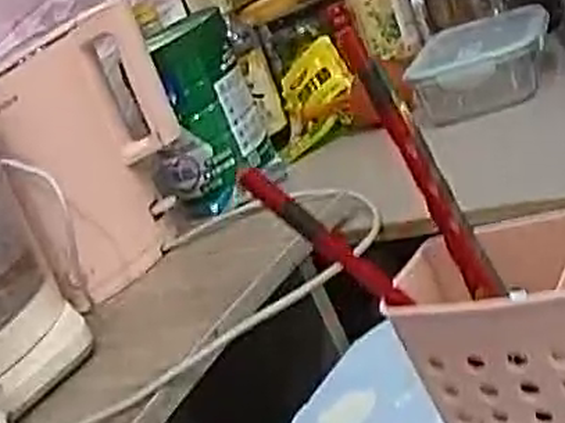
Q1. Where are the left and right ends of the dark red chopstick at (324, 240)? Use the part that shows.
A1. (241, 170) and (408, 309)

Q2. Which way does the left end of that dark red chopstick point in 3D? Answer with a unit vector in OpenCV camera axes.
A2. x=-0.77, y=-0.61, z=-0.20

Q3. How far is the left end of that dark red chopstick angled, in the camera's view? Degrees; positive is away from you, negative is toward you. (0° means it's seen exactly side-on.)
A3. -15

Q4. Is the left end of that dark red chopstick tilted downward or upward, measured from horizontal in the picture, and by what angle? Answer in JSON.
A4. {"direction": "up", "degrees": 40}

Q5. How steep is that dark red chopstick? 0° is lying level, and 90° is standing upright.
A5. 65°

